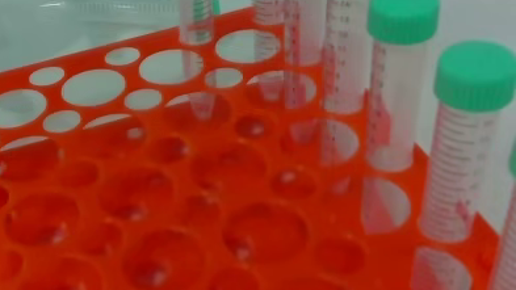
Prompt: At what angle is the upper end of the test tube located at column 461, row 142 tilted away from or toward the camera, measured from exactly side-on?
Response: toward the camera by 45°

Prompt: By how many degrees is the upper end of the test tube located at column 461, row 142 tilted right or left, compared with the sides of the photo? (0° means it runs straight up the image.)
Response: right by 11°

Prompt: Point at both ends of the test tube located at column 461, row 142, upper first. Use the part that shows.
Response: column 482, row 41 and column 441, row 241

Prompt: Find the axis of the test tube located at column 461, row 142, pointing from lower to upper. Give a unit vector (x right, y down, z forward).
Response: (-0.03, -0.70, -0.71)

